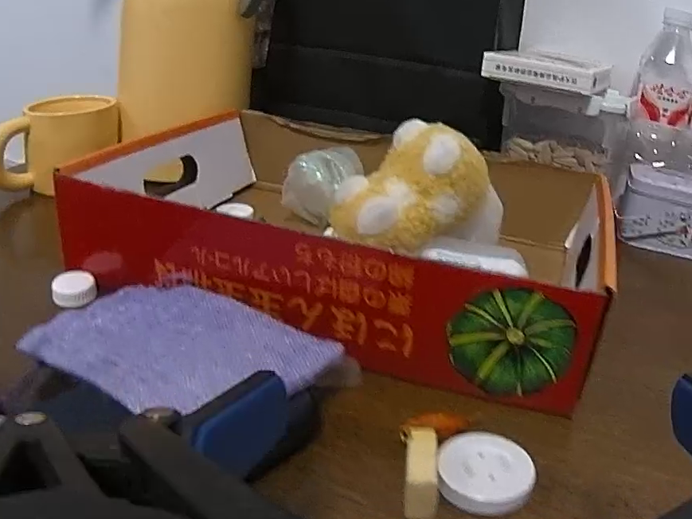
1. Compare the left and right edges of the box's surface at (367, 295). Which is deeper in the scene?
left
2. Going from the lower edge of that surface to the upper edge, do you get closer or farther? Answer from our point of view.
closer
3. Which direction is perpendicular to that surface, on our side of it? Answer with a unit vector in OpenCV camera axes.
(-0.38, 0.40, -0.84)
